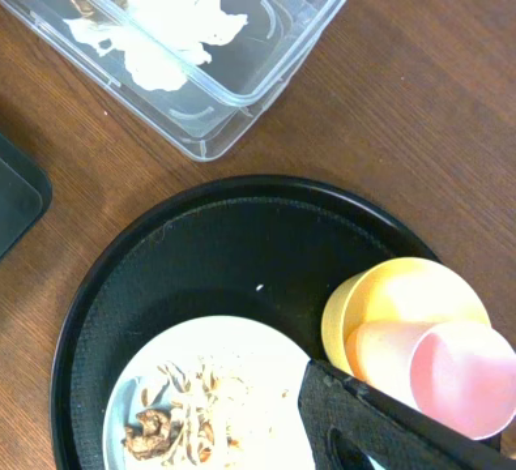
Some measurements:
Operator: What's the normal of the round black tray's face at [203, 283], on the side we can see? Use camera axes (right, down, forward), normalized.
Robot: (0.42, -0.11, -0.90)
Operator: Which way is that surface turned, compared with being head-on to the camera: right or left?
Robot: Right
